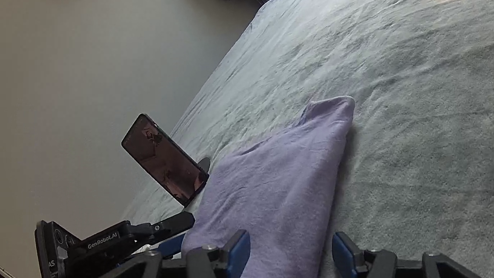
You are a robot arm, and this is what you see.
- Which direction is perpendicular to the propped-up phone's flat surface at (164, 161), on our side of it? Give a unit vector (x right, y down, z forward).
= x=-0.12, y=0.17, z=-0.98
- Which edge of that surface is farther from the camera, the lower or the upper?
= the lower edge
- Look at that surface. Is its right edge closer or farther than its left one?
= closer
